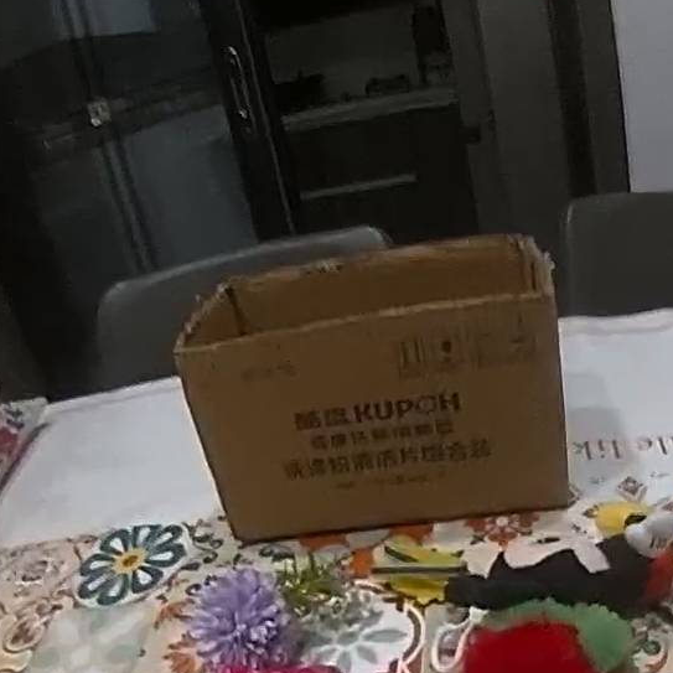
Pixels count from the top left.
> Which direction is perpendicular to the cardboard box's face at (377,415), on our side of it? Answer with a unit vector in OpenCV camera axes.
[-0.12, 0.40, -0.91]
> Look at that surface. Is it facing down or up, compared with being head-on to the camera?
down
